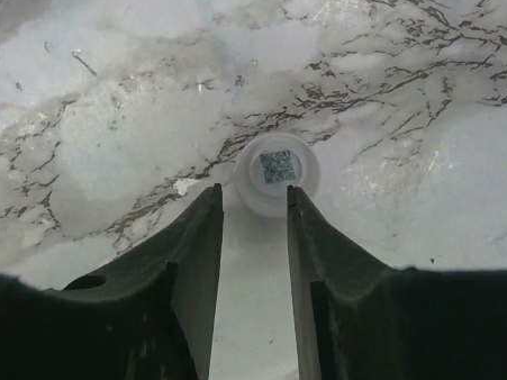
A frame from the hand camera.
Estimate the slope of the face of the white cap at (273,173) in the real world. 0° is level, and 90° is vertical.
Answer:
0 degrees.
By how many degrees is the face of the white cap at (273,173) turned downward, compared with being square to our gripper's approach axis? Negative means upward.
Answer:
-38
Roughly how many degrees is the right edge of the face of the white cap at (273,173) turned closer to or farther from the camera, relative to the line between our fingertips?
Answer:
0 degrees.
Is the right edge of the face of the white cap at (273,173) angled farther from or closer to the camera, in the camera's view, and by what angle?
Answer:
0 degrees.
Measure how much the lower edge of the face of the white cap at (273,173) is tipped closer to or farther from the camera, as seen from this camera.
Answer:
16 degrees farther from the camera.
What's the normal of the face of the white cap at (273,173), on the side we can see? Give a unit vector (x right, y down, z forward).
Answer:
x=-0.04, y=0.30, z=-0.95
